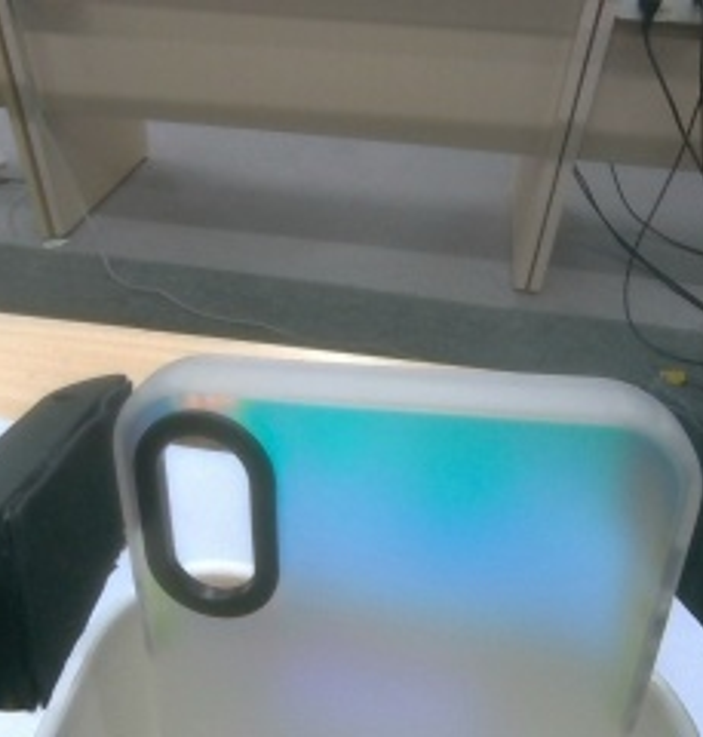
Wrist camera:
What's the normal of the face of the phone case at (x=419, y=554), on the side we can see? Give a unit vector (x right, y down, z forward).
[0.00, 0.36, -0.93]
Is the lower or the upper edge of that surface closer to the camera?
The upper edge.
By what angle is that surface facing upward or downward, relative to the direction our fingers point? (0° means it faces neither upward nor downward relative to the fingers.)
Downward by 4 deg.
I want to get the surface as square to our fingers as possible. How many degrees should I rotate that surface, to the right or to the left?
Turn it to the right by 3 deg.
